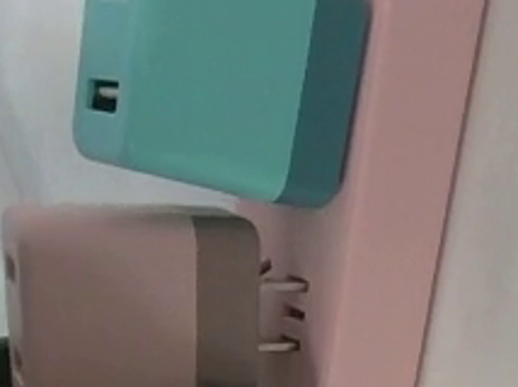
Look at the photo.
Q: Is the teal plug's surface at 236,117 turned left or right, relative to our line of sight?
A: right
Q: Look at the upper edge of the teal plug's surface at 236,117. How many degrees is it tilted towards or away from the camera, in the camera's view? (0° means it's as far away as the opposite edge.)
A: 0 degrees
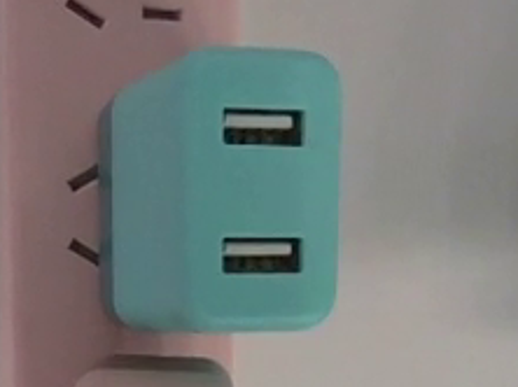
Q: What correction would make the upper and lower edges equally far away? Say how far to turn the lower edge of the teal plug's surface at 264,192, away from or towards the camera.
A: turn it 5 degrees away from the camera
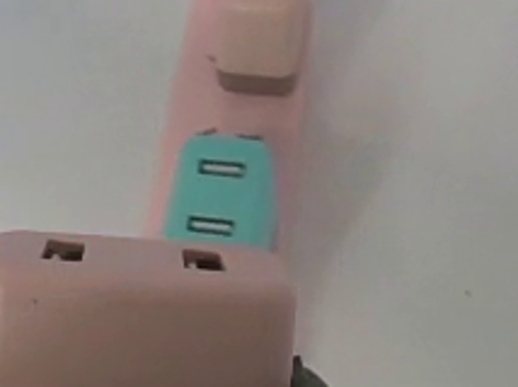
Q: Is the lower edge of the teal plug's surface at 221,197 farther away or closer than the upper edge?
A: closer
